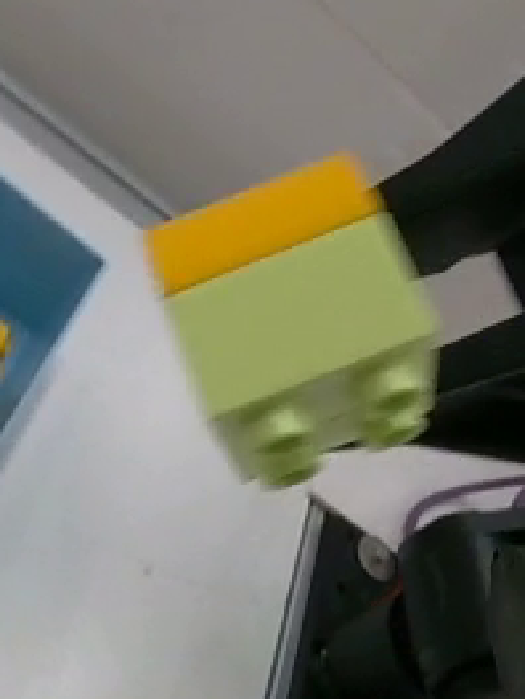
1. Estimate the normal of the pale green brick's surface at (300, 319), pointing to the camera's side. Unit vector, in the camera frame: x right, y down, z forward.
[-0.12, -0.40, -0.91]
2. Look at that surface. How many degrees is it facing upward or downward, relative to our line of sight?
25 degrees up
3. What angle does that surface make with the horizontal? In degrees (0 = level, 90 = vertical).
48 degrees
